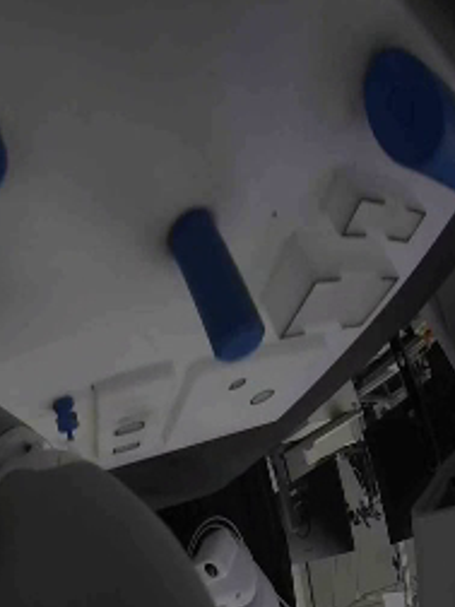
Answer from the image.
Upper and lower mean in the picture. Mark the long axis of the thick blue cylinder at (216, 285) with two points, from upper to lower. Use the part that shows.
(183, 216) and (244, 357)
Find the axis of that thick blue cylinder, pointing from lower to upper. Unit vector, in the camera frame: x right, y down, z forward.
x=-0.41, y=-0.81, z=0.41
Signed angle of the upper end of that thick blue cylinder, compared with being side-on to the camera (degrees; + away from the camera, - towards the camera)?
28
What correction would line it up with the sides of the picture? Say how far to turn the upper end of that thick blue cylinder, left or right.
Turn it 23 degrees right
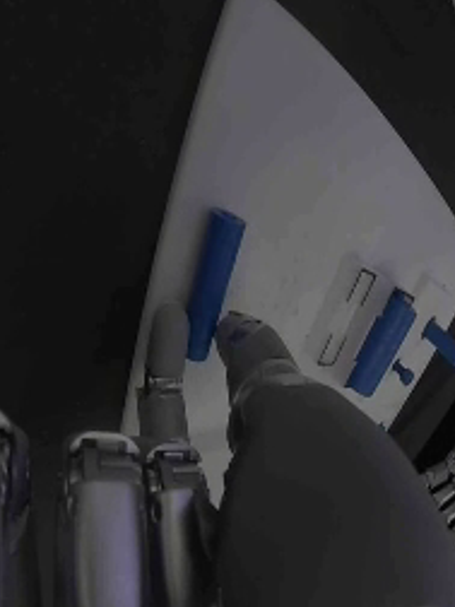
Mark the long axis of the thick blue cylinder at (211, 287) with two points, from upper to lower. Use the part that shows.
(230, 213) and (193, 360)
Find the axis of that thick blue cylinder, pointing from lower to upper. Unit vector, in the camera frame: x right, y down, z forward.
x=0.31, y=-0.89, z=-0.33
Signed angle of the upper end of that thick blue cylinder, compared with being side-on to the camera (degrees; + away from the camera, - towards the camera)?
-18
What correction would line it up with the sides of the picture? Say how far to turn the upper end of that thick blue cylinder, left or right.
Turn it 14 degrees left
